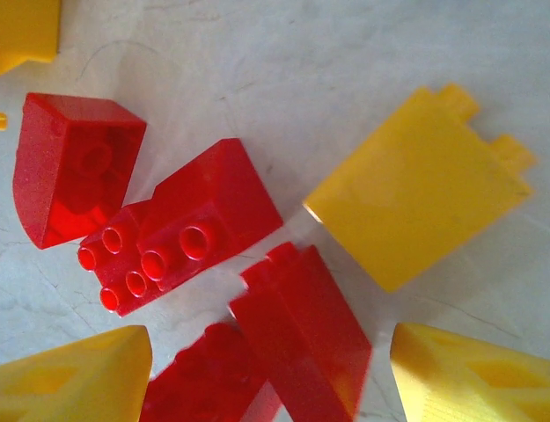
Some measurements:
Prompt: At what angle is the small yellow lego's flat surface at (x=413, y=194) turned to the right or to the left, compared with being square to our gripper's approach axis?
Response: 23 degrees left

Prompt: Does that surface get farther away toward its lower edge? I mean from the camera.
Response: yes

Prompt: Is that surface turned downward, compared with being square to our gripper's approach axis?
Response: no

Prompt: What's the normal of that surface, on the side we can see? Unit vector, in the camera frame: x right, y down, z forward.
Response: (-0.37, 0.21, -0.91)

